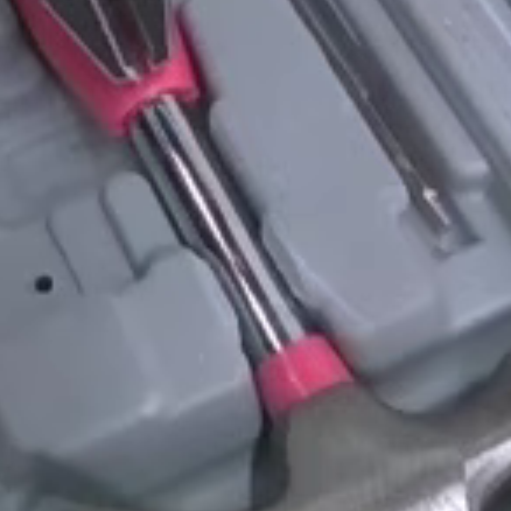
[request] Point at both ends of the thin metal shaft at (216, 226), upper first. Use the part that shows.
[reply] (146, 106) and (288, 347)
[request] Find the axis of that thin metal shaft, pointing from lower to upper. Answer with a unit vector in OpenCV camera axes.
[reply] (-0.48, -0.80, 0.37)
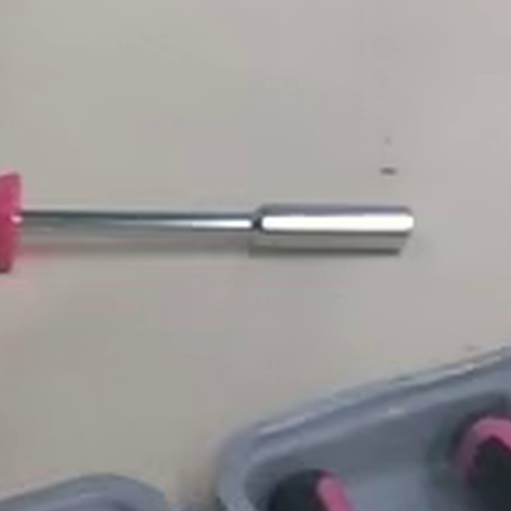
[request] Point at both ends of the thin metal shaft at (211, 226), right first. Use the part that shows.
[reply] (412, 229) and (22, 223)
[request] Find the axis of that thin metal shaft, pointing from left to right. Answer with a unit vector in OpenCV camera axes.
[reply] (1.00, 0.07, 0.01)
